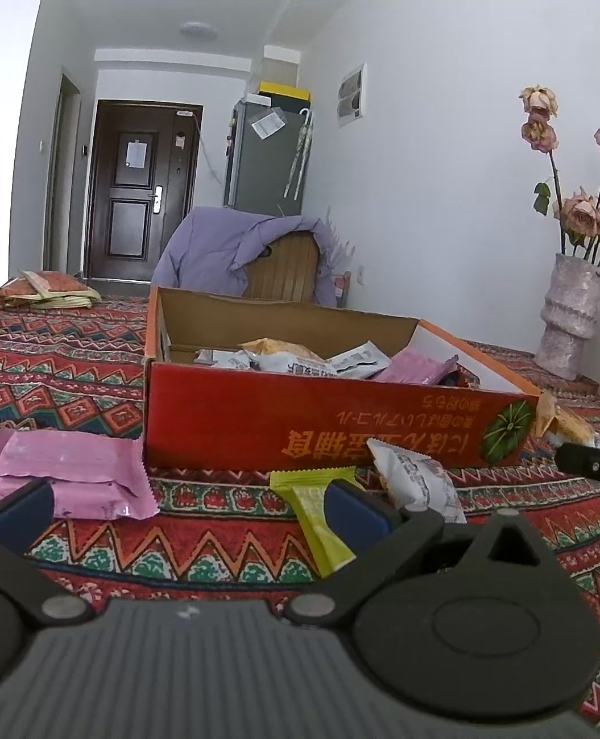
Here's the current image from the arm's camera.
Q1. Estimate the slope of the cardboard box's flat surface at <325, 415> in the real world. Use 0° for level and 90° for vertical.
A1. 87 degrees

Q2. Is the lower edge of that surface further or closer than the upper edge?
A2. further

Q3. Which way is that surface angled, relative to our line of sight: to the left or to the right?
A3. right

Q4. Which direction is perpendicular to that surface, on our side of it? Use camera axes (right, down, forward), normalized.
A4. (0.29, 0.43, -0.86)

